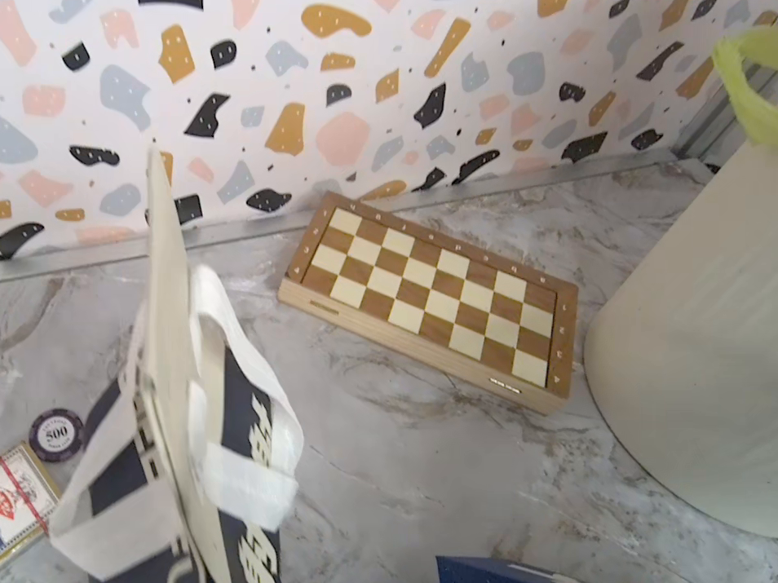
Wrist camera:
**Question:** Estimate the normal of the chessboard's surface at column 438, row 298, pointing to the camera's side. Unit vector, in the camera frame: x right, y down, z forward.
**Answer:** [0.33, -0.59, -0.74]

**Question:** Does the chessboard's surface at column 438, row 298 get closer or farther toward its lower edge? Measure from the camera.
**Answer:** closer

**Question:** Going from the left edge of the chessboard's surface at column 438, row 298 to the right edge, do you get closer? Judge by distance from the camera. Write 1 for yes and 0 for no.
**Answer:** 0

